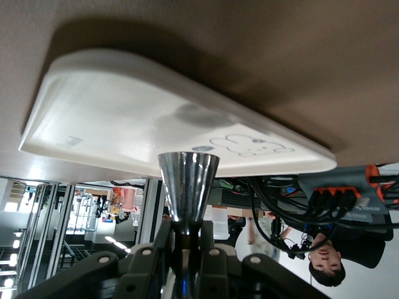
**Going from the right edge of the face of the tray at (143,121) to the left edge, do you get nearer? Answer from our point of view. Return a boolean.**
False

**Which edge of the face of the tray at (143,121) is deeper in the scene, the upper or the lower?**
The lower edge.

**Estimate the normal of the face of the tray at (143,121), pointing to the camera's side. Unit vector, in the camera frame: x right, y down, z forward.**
x=-0.10, y=0.98, z=-0.18

